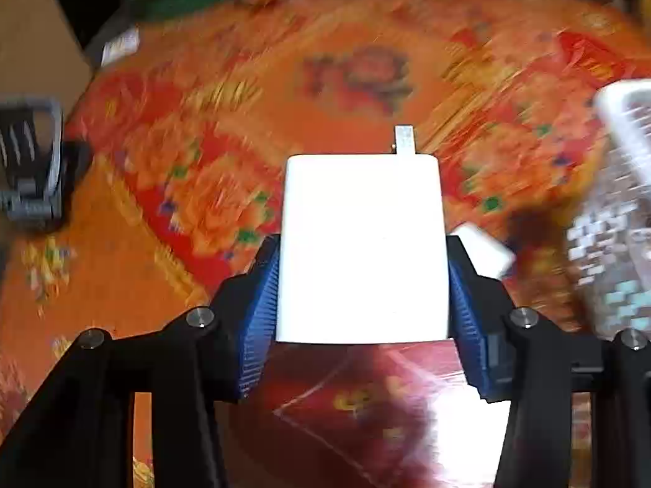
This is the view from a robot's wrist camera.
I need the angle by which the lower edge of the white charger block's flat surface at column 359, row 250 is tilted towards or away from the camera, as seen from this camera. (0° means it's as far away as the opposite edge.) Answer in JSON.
{"direction": "towards", "degrees": 14}

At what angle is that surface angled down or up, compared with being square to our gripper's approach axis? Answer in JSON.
{"direction": "up", "degrees": 45}

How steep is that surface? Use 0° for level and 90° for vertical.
14°

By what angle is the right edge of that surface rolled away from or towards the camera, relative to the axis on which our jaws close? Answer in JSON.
{"direction": "towards", "degrees": 2}

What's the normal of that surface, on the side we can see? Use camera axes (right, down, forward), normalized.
x=-0.11, y=-0.25, z=-0.96

